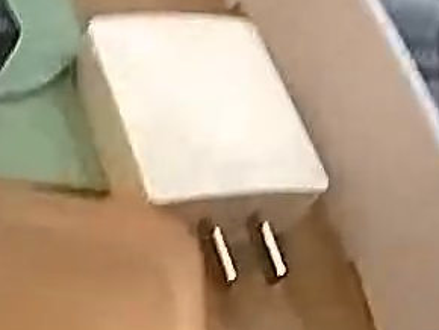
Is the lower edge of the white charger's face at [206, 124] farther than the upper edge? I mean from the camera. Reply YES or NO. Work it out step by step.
Normal (right, down, forward): [0.40, -0.55, -0.73]
Result: NO
